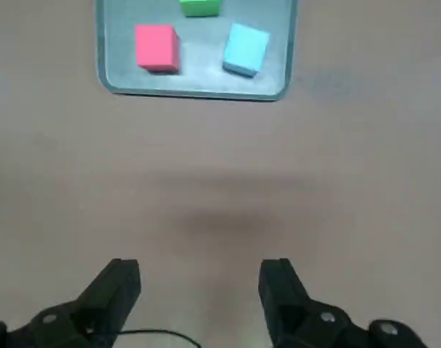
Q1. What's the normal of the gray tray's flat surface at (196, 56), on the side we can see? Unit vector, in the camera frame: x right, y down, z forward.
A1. (-0.01, 0.19, -0.98)

